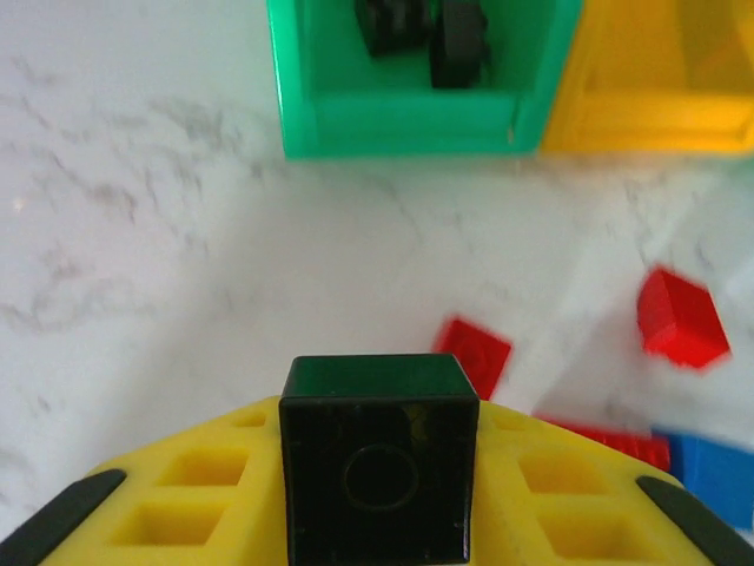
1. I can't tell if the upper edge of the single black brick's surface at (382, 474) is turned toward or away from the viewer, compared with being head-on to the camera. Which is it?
toward
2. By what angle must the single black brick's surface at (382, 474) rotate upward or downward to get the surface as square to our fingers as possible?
turn it down by 18°
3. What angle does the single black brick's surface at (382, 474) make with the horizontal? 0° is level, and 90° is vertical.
18°
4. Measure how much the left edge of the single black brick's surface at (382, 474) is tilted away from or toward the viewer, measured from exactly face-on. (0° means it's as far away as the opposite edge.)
toward by 4°
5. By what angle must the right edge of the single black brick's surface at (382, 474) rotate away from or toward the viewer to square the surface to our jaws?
turn it toward the viewer by 4°
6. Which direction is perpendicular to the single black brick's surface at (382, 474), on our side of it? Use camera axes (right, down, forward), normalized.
[0.05, 0.20, -0.98]
